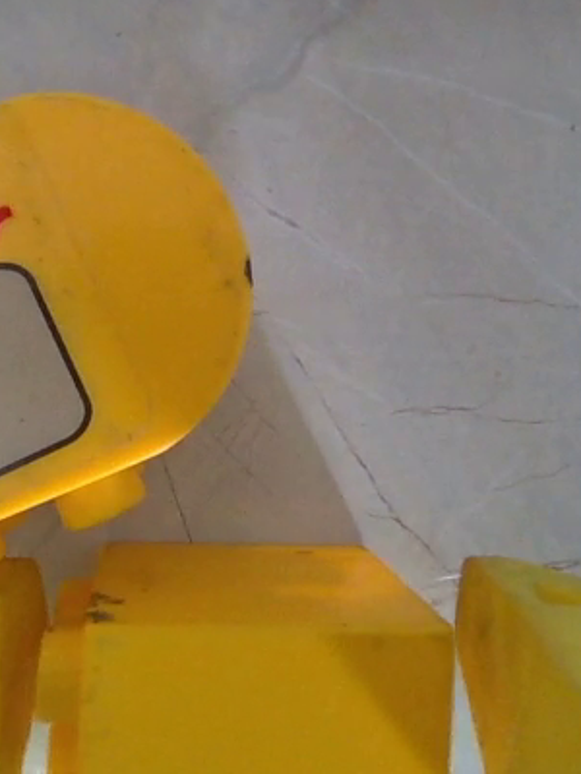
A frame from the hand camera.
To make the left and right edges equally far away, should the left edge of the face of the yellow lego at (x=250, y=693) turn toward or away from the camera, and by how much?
turn it 4° away from the camera
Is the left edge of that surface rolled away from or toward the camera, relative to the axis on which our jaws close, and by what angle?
3° toward the camera
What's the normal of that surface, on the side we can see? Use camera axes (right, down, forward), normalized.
x=0.12, y=0.01, z=-0.99
